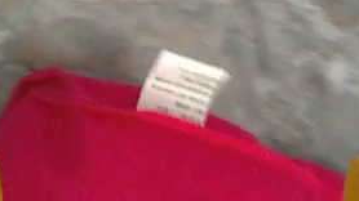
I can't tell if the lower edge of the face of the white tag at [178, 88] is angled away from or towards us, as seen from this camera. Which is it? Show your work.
Normal (right, down, forward): (0.08, 0.39, -0.92)
Result: Away
